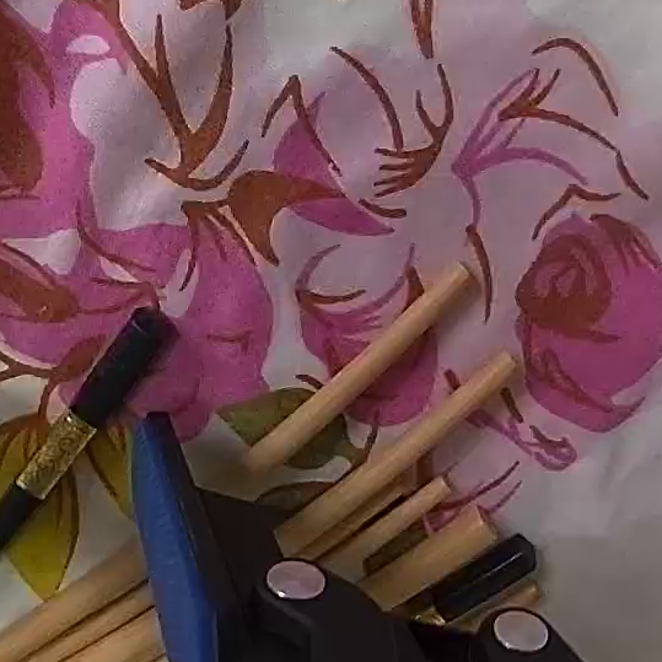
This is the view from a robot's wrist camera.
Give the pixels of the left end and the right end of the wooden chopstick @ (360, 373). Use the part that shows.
(248, 472) and (467, 268)
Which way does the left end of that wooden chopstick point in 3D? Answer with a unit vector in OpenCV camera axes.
[-0.72, 0.67, 0.18]
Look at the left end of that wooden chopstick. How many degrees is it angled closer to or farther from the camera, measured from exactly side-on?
11° farther.
